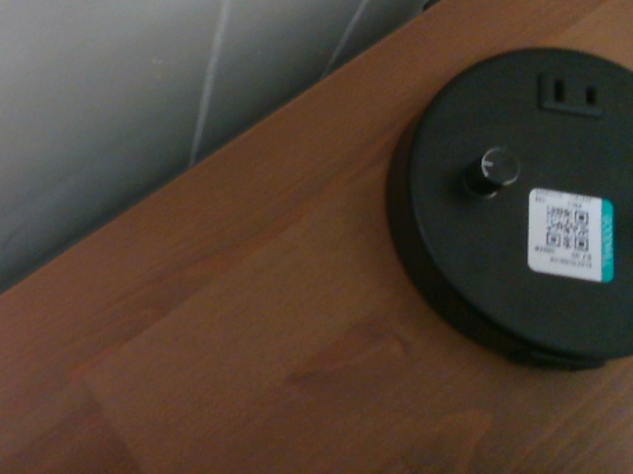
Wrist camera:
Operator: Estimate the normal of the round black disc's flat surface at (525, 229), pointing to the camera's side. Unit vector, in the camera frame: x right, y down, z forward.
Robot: (0.21, -0.22, -0.95)
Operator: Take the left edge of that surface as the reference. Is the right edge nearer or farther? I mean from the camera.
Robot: Farther
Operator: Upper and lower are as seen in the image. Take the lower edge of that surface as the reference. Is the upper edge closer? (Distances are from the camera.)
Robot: No
